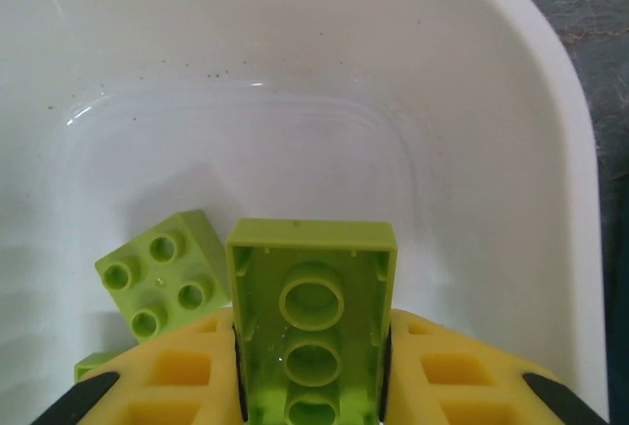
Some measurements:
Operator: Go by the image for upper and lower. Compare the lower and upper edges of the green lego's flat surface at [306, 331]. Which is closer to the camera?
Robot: Upper
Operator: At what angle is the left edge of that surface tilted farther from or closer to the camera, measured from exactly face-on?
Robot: Farther by 5 deg
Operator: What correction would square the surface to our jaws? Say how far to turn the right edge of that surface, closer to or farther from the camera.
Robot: Turn it farther from the camera by 2 deg
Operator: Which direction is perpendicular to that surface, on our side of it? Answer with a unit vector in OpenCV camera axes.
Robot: x=-0.05, y=0.36, z=-0.93
